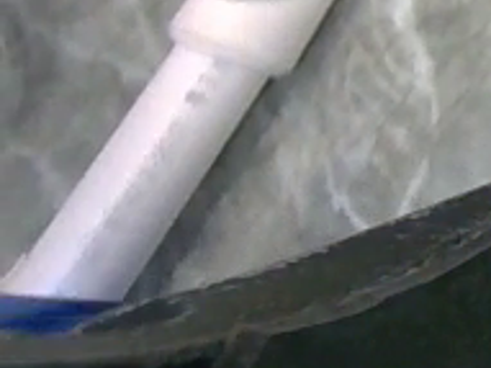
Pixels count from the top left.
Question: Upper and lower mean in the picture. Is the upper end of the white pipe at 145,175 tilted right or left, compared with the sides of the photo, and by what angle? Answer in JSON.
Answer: {"direction": "right", "degrees": 34}

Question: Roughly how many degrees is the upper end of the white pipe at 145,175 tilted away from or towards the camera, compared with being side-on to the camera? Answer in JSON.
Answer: {"direction": "towards", "degrees": 6}

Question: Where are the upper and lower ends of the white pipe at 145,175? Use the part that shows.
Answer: 222,57 and 59,304

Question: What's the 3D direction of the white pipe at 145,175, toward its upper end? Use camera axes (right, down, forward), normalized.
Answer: (0.43, -0.90, -0.09)

